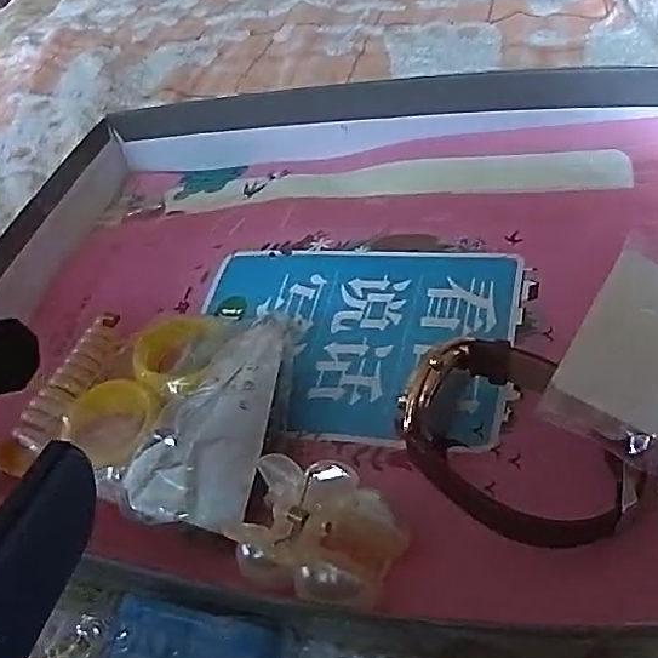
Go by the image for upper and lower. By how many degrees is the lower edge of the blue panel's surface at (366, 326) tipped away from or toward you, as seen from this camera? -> Toward by 42°
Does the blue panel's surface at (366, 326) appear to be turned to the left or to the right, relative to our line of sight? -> Left
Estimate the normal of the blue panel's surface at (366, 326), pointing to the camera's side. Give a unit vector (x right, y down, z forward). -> (-0.27, -0.65, -0.71)
